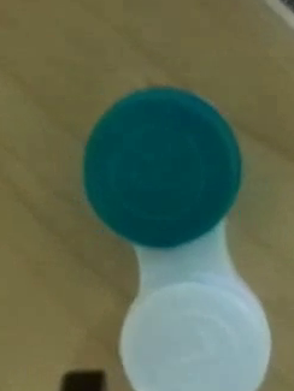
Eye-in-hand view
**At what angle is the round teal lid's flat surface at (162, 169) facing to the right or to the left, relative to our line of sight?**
5 degrees left.

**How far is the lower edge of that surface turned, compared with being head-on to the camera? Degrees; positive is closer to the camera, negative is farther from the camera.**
-7

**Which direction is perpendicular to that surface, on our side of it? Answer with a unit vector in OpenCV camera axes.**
(-0.11, 0.15, -0.98)

